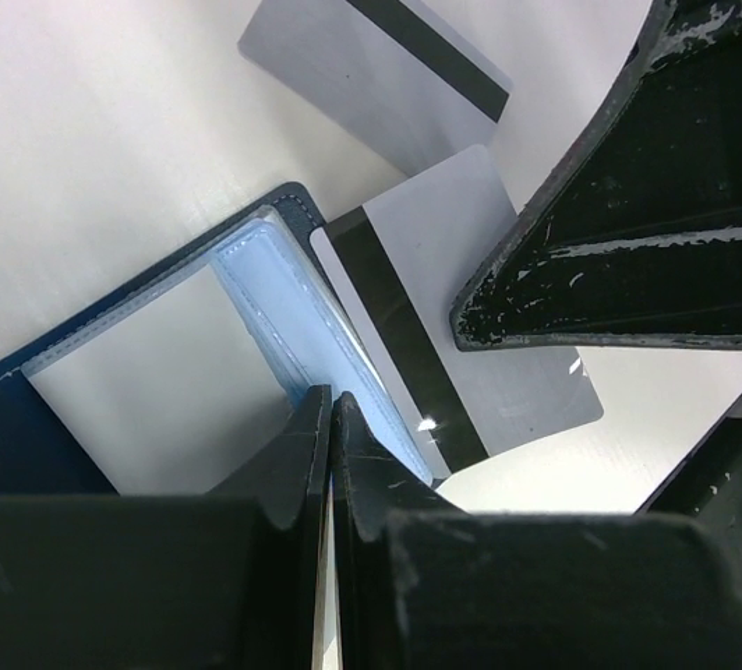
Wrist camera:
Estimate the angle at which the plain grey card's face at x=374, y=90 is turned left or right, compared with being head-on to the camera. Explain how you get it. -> Normal (right, down, forward): [0.46, 0.00, -0.89]
Result: right by 30°
